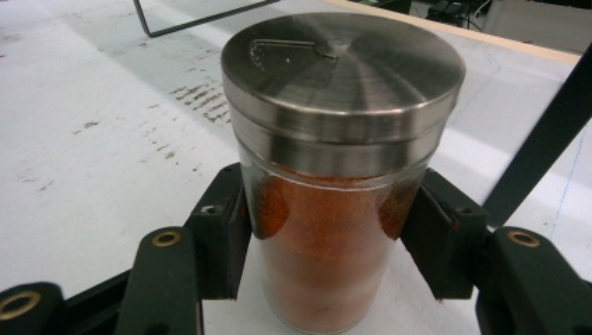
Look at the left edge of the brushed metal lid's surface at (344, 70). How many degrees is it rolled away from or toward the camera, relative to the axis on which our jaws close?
1 degree away from the camera

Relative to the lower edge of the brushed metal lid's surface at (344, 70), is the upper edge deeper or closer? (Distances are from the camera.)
Deeper

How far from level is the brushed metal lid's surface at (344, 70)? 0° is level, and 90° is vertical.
1 degree

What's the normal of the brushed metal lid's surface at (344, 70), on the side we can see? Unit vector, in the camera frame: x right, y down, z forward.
[-0.01, -0.71, -0.71]

